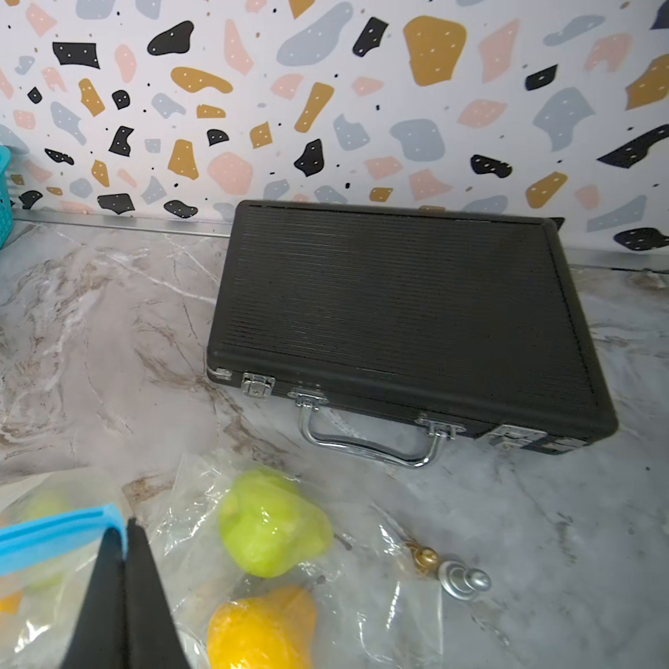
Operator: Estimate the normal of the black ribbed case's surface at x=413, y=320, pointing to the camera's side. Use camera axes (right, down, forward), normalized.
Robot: [0.25, -0.51, -0.82]
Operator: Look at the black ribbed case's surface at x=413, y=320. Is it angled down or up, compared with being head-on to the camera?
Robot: Up.
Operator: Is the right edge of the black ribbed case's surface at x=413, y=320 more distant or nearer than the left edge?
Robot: More distant.
